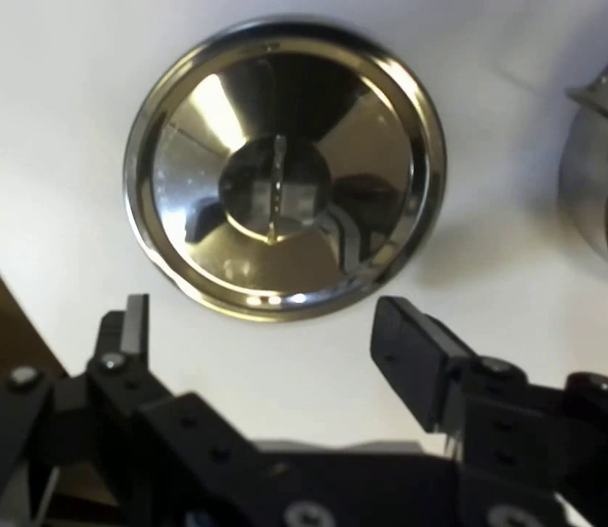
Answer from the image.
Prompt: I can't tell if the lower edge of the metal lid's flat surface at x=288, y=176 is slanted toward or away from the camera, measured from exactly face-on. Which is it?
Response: away from the camera

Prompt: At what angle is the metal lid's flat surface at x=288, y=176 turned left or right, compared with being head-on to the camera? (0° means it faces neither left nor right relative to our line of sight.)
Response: right by 2 deg

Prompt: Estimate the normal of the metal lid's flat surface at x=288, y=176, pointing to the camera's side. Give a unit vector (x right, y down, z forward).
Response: [0.04, 0.42, -0.91]

